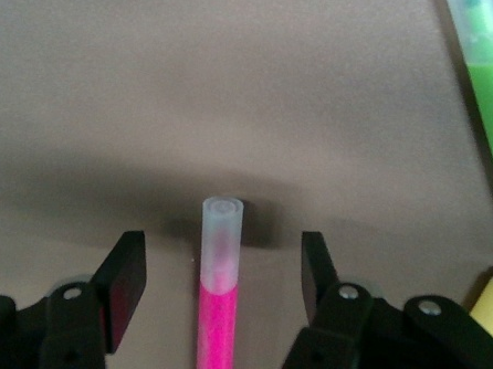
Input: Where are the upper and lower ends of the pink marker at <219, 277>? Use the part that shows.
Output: <224, 197> and <214, 368>
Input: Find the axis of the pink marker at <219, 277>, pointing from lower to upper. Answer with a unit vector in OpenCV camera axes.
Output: x=0.07, y=-0.88, z=-0.47
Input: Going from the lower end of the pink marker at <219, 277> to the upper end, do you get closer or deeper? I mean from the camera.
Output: Closer
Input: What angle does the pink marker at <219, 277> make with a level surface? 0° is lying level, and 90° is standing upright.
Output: 0 deg
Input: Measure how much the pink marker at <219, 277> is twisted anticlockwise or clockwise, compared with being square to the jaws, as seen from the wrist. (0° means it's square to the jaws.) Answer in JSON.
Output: {"direction": "clockwise", "degrees": 5}
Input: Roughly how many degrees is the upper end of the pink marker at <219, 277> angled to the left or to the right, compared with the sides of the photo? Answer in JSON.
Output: {"direction": "right", "degrees": 3}
